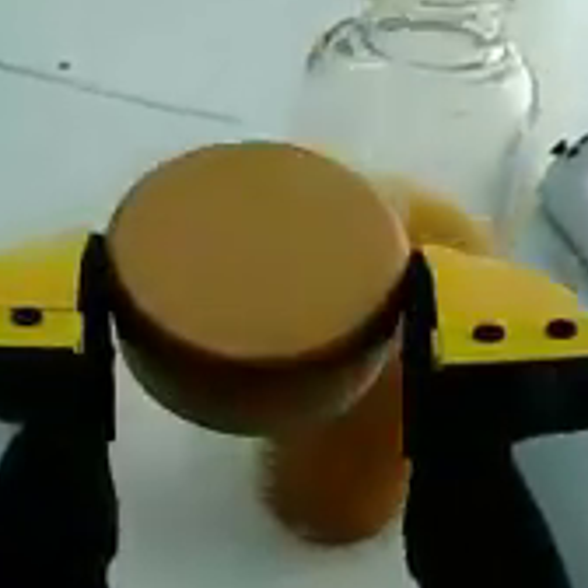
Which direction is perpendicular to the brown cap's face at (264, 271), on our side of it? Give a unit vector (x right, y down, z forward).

(0.09, -0.45, -0.89)

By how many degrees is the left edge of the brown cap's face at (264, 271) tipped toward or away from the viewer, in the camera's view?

Toward the viewer by 4 deg

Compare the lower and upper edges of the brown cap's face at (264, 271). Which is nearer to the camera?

The lower edge

